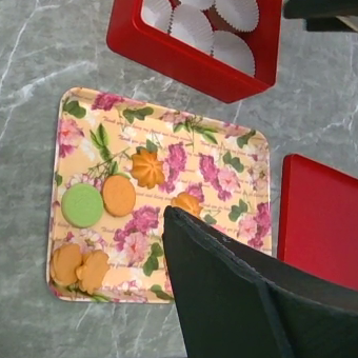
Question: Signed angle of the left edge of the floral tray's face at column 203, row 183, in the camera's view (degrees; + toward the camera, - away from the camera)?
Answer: 43

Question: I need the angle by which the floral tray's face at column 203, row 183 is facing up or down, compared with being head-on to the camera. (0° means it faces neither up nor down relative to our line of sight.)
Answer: 9° up

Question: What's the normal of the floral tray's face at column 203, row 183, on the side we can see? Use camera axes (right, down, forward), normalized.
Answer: x=0.64, y=-0.12, z=-0.76

